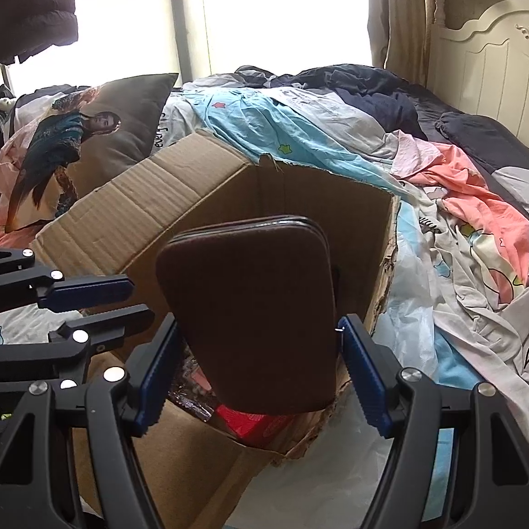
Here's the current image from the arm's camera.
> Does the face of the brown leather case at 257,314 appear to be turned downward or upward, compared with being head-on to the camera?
Down
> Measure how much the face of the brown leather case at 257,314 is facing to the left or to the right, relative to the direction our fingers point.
8° left
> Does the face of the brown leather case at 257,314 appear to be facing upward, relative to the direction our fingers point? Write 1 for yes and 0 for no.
0
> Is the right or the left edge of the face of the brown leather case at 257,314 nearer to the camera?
Right
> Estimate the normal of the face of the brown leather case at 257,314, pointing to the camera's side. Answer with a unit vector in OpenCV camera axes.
(-0.12, 0.49, -0.87)
